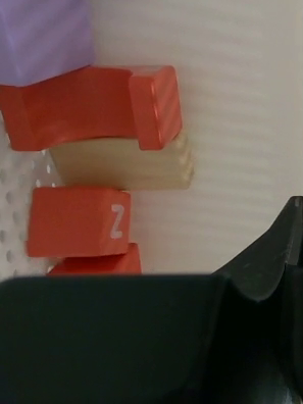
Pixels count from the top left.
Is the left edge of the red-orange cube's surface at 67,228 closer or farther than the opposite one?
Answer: Farther
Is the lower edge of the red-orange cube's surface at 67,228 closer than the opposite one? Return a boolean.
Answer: False
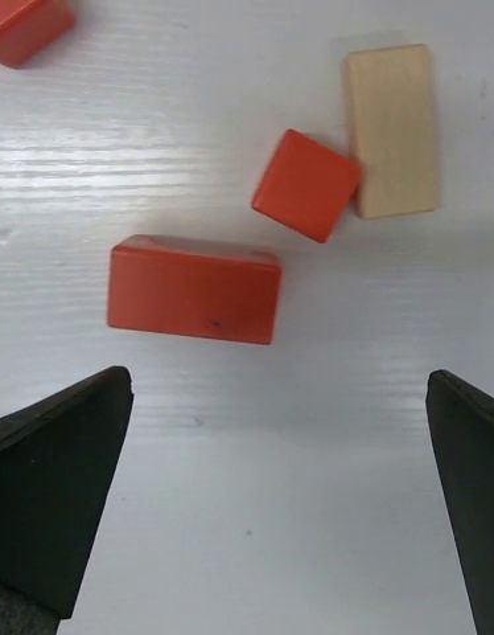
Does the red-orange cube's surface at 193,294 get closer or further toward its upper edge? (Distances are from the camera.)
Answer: Closer
